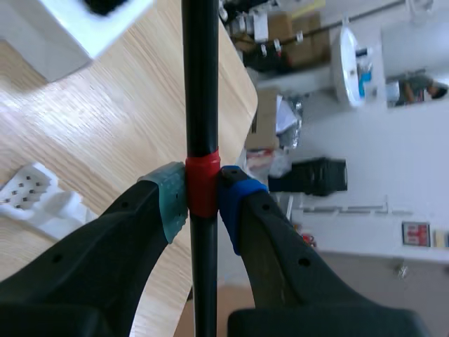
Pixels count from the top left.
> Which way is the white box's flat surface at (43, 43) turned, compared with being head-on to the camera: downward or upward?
Down
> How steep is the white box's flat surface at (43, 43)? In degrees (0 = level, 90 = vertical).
90 deg
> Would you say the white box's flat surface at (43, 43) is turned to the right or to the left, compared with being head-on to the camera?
Left
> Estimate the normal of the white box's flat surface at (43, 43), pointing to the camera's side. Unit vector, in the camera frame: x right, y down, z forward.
[-0.31, 0.78, -0.54]
